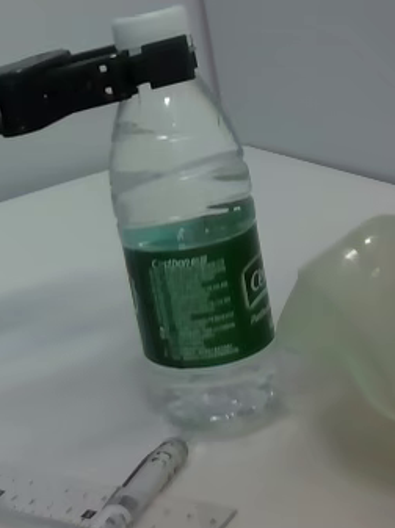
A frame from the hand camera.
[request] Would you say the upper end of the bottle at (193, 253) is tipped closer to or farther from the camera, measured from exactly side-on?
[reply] closer to the camera
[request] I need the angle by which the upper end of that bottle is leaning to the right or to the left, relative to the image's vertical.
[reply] to the left by 8 degrees
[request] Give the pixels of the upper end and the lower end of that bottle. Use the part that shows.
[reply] (169, 81) and (218, 432)
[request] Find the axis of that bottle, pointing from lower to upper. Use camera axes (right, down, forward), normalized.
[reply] [-0.13, -0.96, -0.24]
